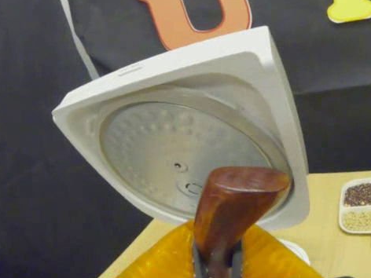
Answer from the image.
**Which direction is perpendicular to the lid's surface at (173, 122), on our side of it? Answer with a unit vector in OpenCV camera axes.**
(-0.35, 0.64, -0.68)

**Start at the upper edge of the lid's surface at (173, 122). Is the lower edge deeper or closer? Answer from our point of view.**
deeper

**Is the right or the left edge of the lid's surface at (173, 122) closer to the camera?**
right

